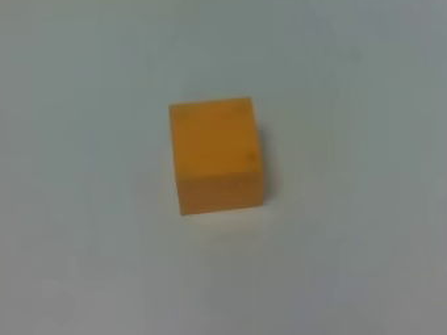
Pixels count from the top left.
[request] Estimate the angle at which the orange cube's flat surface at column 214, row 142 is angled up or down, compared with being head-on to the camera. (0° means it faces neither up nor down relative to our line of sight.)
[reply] Up by 28°.
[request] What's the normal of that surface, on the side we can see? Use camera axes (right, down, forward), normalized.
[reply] [-0.01, -0.43, -0.90]
